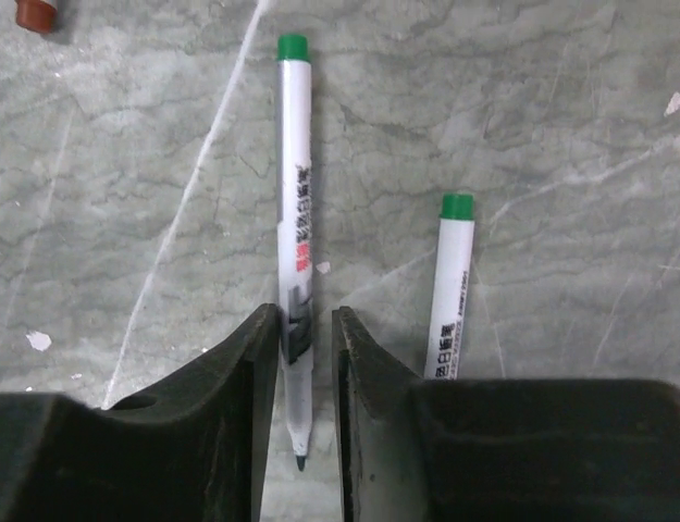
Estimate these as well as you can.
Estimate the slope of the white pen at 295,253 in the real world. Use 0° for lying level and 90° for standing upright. 3 degrees
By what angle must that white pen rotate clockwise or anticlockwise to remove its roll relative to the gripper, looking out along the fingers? 0 degrees
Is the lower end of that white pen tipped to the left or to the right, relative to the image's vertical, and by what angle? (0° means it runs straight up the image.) 1 degree to the right
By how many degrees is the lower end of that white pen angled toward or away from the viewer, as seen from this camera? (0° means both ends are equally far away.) 12 degrees away from the viewer
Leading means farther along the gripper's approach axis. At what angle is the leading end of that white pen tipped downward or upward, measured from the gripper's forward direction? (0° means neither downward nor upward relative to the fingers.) 50 degrees upward
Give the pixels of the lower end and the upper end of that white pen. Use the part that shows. 298,470 and 293,34
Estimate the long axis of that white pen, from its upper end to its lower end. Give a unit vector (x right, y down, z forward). [-0.01, 0.98, 0.18]
